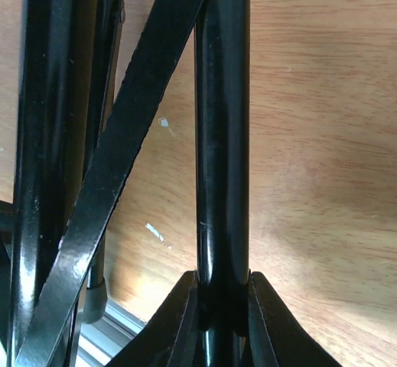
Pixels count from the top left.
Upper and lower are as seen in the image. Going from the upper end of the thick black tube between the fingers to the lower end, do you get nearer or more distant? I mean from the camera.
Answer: more distant
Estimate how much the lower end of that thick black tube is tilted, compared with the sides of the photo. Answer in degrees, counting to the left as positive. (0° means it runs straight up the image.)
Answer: 0
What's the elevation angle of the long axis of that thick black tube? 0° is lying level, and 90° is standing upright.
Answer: 3 degrees
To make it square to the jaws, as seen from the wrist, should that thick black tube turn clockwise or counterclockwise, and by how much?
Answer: 0 degrees
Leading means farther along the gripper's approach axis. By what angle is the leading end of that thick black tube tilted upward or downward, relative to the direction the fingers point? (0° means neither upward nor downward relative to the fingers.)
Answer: 71 degrees up
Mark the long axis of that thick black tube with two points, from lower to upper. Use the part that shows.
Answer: (223, 365) and (222, 0)
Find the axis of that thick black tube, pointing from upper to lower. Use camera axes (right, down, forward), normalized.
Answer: (0.02, 0.99, 0.12)
